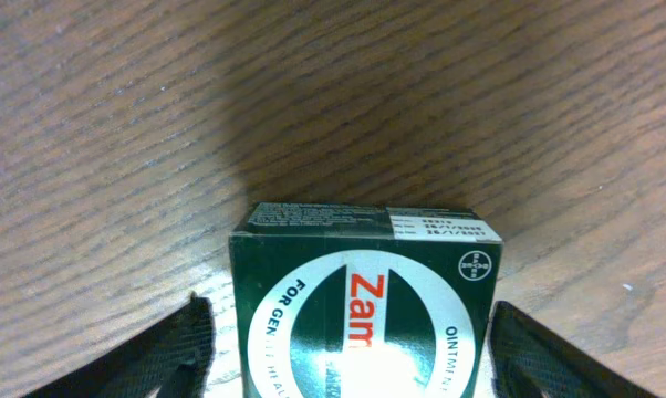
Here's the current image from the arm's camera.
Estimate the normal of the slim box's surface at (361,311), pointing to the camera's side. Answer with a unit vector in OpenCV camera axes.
x=0.00, y=0.23, z=-0.97
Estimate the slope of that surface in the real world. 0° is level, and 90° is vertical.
4°
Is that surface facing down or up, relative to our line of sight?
down
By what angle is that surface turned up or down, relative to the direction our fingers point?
up by 11°
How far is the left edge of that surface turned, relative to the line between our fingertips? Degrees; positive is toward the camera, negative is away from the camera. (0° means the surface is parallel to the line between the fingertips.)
3
